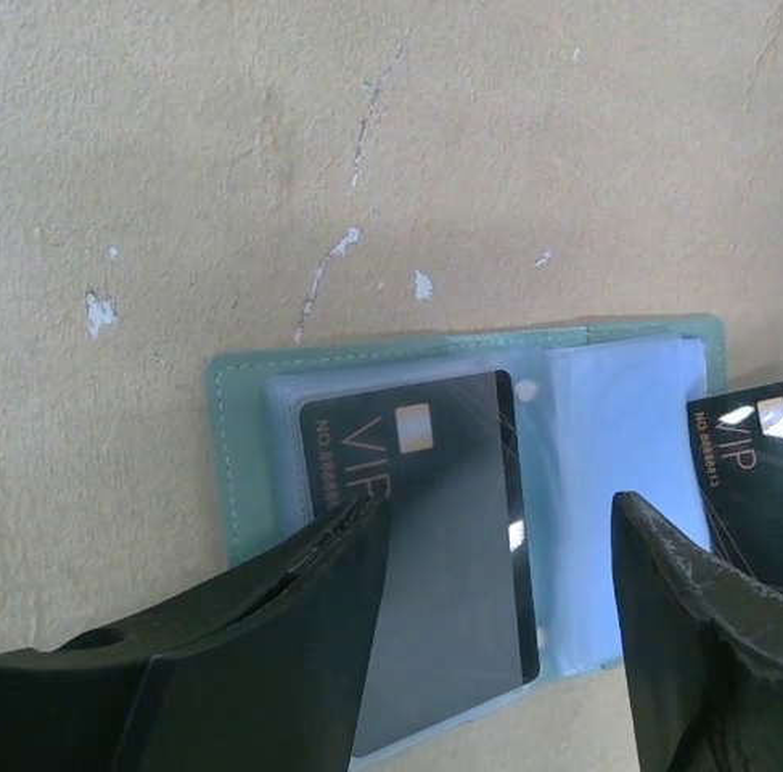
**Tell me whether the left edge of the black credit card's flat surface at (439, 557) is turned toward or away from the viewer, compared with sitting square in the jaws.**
Toward.

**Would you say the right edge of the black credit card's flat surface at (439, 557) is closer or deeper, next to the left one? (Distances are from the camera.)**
Deeper.

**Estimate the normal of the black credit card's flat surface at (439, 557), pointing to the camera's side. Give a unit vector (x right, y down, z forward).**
(0.35, 0.05, -0.94)

